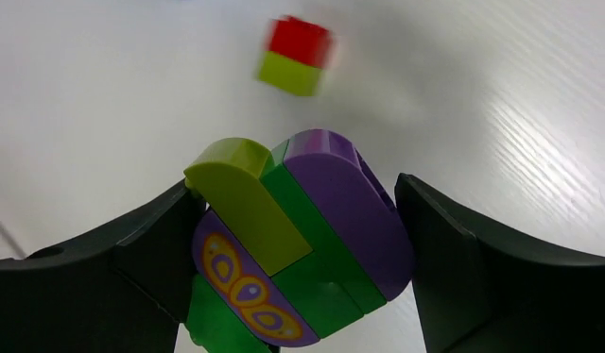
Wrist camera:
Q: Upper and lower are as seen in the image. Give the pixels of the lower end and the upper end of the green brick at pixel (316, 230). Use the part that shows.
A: (376, 310) and (261, 158)
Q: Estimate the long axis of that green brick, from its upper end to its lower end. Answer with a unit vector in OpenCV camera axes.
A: x=0.57, y=0.77, z=0.28
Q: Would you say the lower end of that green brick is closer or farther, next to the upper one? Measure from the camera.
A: Farther.
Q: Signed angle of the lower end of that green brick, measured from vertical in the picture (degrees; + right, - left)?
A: 37
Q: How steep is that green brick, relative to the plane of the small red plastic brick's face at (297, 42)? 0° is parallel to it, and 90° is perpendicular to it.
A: 18 degrees.
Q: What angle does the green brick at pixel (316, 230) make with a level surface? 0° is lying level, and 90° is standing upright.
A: 17 degrees.
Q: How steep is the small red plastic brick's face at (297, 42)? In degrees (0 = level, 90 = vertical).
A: 2 degrees.
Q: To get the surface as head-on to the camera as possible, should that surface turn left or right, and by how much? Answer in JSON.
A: {"turn": "right", "degrees": 20}
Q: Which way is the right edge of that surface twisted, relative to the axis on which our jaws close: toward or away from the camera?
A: Toward.
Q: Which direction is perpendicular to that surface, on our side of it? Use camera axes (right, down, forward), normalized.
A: x=-0.33, y=0.19, z=-0.93
